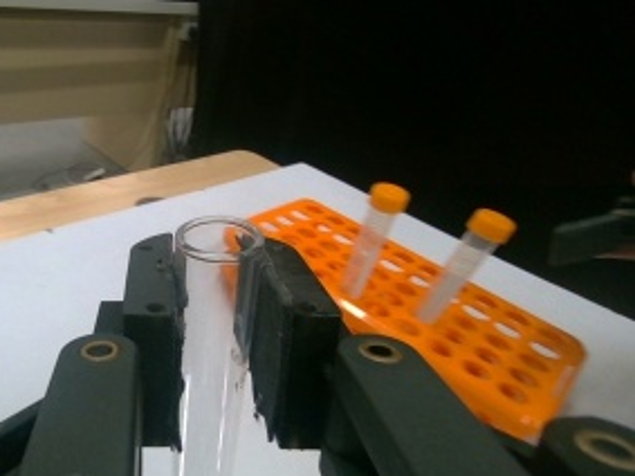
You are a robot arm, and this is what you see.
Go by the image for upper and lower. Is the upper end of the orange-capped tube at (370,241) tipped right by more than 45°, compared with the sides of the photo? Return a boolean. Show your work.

Ends: upper (393,184); lower (347,296)
Result: False

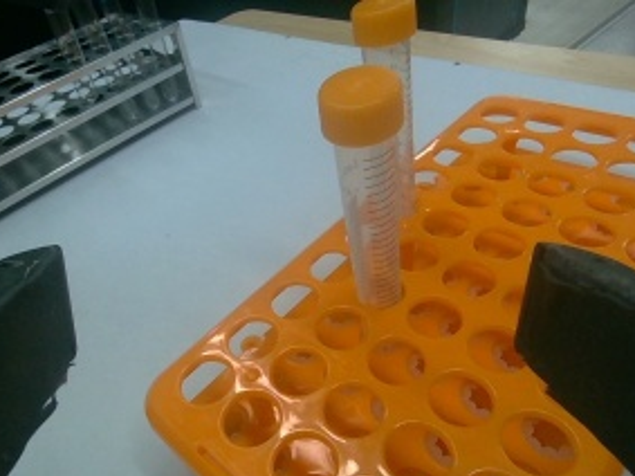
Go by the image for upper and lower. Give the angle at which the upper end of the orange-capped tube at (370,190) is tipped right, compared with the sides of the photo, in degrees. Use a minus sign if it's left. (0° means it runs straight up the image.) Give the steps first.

Ends: upper (361,65); lower (378,306)
Result: -4

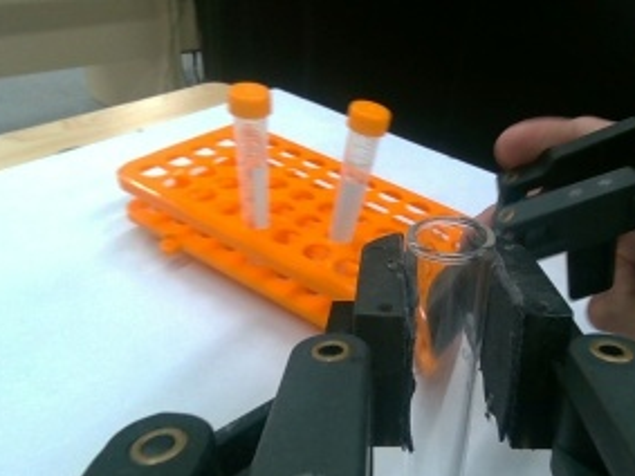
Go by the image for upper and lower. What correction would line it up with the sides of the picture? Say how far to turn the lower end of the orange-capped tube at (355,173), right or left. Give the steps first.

Ends: lower (339,242); upper (372,101)
Result: Turn it 13° right.

